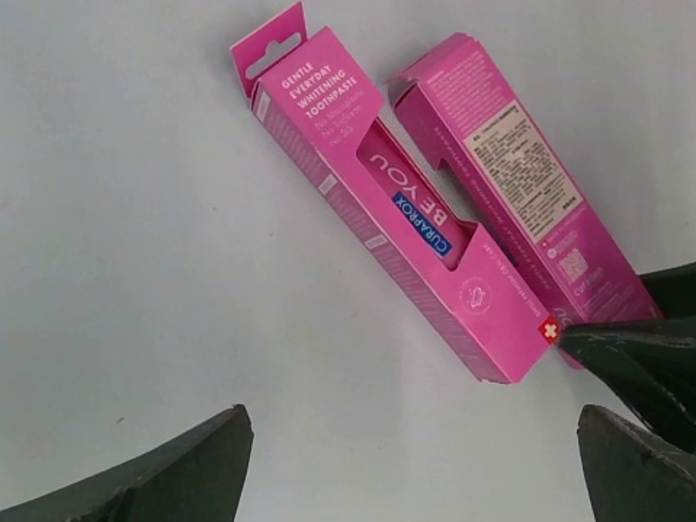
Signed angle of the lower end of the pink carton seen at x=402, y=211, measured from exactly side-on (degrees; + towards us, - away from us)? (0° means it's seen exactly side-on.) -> -4
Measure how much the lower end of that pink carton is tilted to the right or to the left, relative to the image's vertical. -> 39 deg to the right
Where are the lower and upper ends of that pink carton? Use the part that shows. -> x=531, y=369 and x=252, y=28
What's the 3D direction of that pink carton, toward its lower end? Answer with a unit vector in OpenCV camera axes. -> (0.66, 0.75, 0.07)
